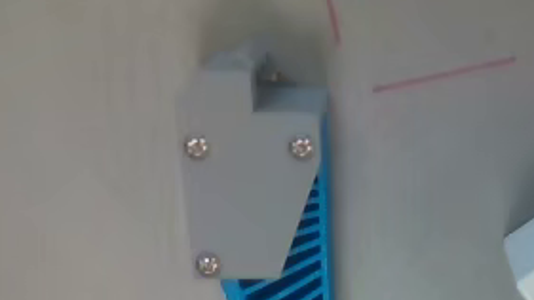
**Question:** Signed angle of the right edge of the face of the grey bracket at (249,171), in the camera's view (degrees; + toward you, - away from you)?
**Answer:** 6

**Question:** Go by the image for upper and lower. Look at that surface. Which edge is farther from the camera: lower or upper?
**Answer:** The lower edge

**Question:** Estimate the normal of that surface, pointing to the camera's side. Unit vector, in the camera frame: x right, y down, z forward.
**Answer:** [-0.08, 0.21, -0.97]

